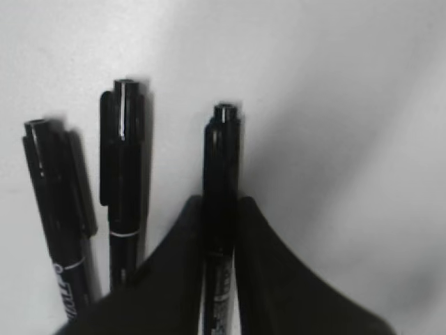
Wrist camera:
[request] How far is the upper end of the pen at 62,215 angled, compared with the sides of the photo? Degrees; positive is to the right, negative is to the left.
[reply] -10
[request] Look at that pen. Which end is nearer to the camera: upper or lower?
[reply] Upper.
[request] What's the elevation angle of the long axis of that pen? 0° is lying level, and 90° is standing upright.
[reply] 2°.
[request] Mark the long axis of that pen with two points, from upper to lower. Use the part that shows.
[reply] 46,119 and 79,316
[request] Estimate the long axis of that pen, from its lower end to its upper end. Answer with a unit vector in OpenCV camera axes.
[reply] [0.00, -0.93, -0.36]
